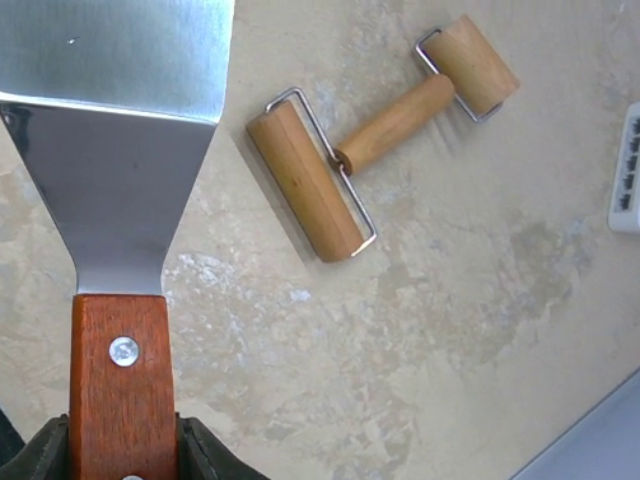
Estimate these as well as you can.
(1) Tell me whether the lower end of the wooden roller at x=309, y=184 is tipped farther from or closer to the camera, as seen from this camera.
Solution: farther from the camera
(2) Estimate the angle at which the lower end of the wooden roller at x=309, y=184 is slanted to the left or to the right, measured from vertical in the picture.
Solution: to the right by 29 degrees
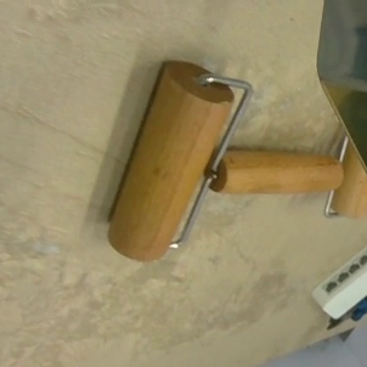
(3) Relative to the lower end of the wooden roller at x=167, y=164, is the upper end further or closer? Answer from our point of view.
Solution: closer
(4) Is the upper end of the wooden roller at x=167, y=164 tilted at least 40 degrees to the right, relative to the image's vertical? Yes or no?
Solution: no
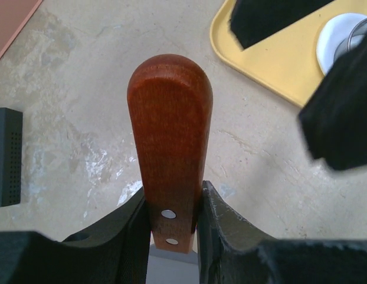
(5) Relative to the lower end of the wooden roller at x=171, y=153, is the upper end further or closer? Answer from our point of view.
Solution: closer
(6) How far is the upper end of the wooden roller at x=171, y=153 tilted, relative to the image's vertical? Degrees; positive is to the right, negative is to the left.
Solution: -1
